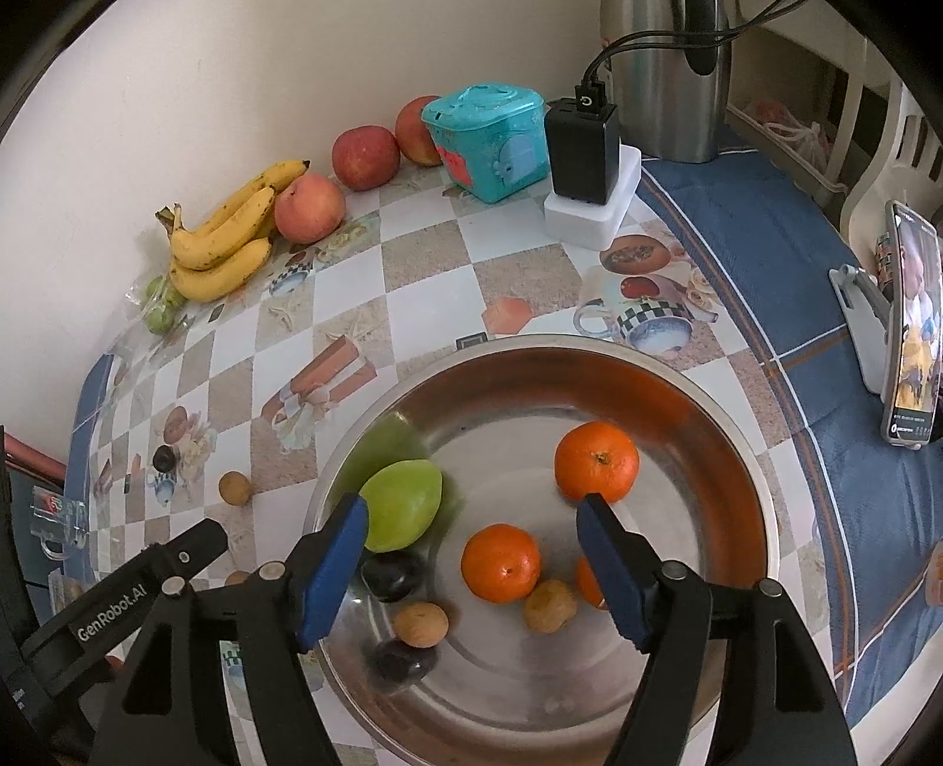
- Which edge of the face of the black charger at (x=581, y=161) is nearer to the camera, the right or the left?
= the right edge
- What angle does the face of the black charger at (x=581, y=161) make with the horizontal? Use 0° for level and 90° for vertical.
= 89°
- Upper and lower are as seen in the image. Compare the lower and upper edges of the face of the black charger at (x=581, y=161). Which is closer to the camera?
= the upper edge
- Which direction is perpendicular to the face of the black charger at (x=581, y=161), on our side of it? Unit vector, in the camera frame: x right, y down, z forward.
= [-0.43, 0.87, -0.25]
